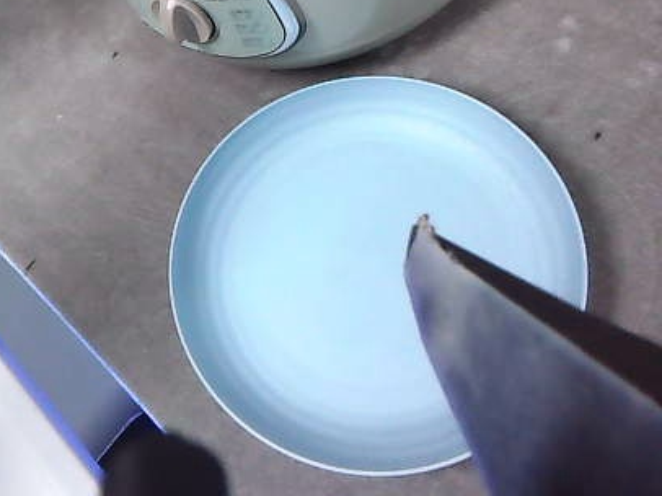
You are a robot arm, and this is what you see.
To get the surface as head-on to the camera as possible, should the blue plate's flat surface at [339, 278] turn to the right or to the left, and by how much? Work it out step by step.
Normal (right, down, forward): [-0.20, -0.29, -0.94]
Result: Turn it to the right by 11 degrees

